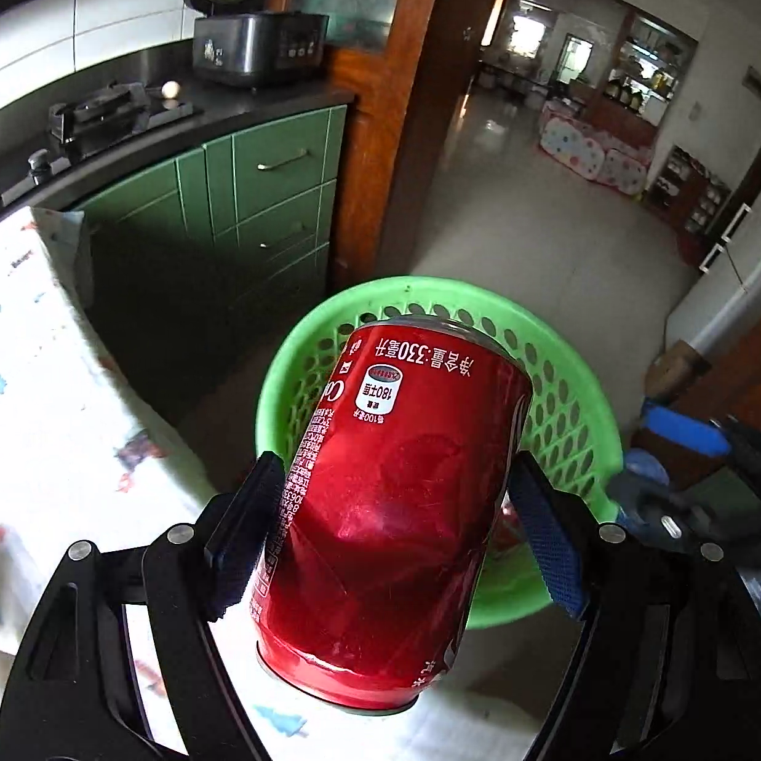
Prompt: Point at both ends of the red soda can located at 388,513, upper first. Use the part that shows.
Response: 449,320 and 321,699

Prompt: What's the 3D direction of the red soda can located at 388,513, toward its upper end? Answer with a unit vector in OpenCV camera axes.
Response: x=0.32, y=-0.88, z=0.35

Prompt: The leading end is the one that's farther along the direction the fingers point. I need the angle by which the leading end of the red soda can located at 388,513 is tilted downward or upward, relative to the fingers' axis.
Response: 49 deg up

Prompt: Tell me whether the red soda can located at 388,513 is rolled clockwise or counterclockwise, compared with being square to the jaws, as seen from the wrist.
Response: CW

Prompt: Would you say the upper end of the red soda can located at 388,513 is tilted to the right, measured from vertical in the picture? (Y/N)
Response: Y

